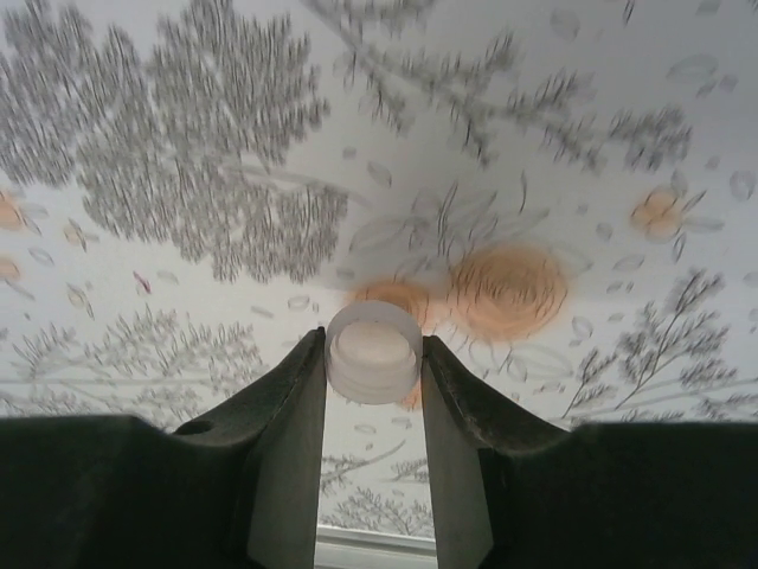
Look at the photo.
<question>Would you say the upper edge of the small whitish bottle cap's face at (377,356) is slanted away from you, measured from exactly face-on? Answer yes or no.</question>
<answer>No.</answer>
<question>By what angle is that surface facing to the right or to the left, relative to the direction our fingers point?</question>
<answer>To the left by 4°.</answer>
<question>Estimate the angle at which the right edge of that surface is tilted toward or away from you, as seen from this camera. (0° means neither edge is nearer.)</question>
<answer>Toward me by 6°.</answer>
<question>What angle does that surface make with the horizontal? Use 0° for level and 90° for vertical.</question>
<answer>2°.</answer>
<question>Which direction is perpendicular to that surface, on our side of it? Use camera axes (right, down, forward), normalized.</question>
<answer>x=-0.08, y=0.50, z=-0.86</answer>
